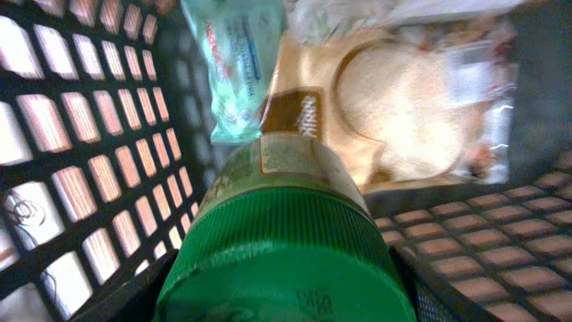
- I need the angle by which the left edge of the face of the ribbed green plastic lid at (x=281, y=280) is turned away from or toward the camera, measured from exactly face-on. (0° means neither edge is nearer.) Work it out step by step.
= Normal (right, down, forward): (0.02, 0.35, -0.94)
Result: 0 degrees
